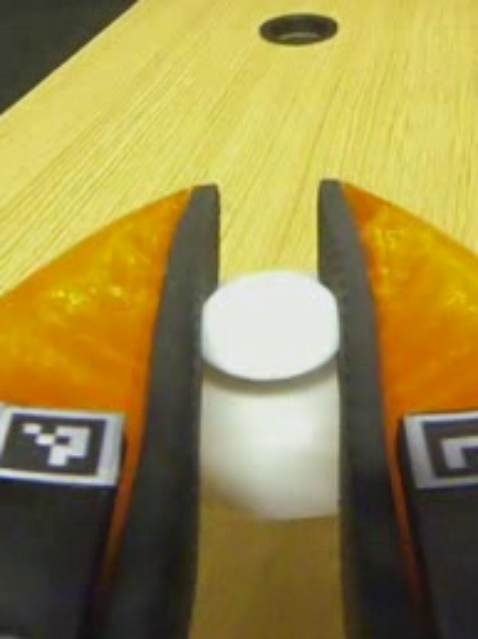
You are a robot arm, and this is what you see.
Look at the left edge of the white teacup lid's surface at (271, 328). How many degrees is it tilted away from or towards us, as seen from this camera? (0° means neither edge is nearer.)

Away from us by 2 degrees.

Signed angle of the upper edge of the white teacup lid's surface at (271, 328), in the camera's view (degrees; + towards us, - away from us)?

-40

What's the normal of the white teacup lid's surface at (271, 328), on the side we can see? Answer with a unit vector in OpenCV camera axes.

x=-0.05, y=-0.65, z=-0.76

